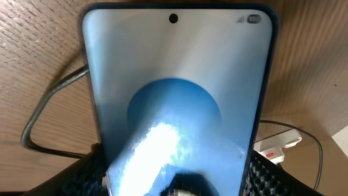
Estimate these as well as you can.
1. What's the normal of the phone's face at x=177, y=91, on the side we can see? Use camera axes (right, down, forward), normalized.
[-0.01, 0.42, -0.91]
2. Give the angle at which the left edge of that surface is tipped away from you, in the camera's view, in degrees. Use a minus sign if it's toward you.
-1
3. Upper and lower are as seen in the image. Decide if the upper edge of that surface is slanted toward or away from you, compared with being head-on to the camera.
toward
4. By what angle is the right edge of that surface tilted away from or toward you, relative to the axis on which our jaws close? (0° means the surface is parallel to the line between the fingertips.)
0°
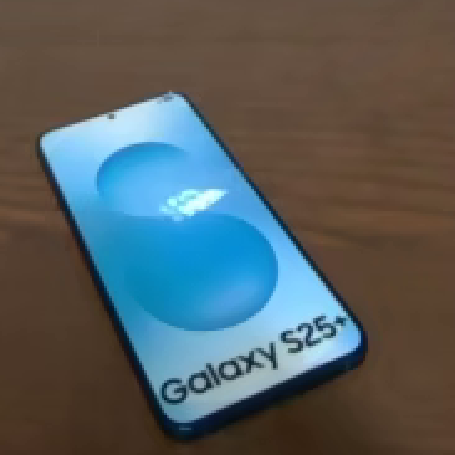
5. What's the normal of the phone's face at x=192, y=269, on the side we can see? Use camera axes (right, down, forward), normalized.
[-0.01, -0.68, -0.73]
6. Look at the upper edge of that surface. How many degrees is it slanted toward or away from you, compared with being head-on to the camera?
40° away
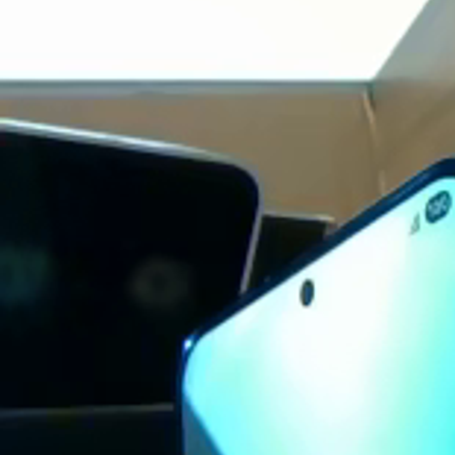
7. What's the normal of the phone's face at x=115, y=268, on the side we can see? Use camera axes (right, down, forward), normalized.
[0.35, 0.07, -0.94]
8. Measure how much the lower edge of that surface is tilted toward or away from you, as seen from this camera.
6° away
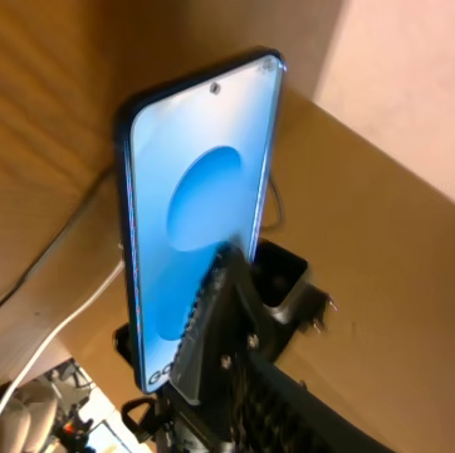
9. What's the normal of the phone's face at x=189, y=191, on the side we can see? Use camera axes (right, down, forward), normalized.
[0.75, 0.47, -0.45]
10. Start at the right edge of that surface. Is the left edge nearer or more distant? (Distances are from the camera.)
nearer
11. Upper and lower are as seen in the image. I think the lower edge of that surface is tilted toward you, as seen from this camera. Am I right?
nope
